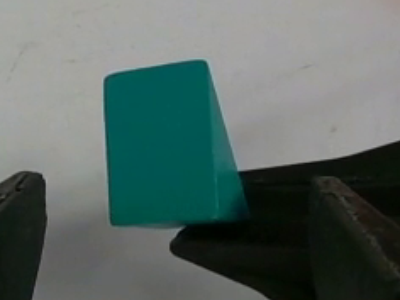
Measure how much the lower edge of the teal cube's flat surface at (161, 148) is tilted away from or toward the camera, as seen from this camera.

toward the camera by 2°

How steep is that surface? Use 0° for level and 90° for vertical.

54°

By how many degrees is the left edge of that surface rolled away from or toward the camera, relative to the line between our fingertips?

away from the camera by 15°

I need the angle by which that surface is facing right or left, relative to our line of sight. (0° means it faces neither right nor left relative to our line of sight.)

left by 19°

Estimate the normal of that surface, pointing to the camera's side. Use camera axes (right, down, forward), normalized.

[-0.27, -0.03, -0.96]

